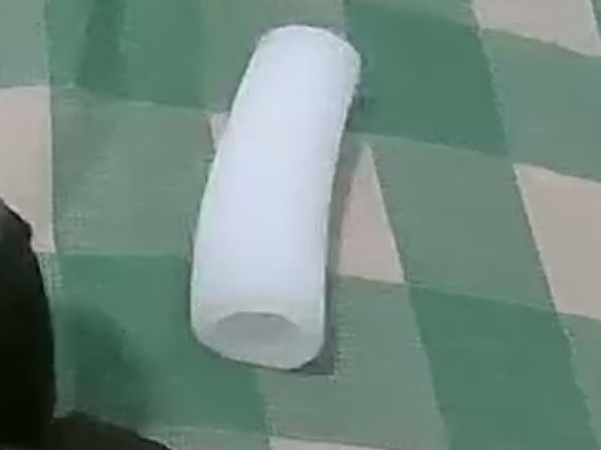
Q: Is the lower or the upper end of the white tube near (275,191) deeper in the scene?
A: the upper end
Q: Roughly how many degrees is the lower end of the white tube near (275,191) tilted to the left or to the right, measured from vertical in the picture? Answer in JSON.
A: {"direction": "left", "degrees": 10}
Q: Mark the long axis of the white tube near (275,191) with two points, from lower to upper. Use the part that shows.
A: (243,360) and (302,24)
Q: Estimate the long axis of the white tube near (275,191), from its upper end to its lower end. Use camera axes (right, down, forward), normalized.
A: (-0.16, 0.77, -0.61)
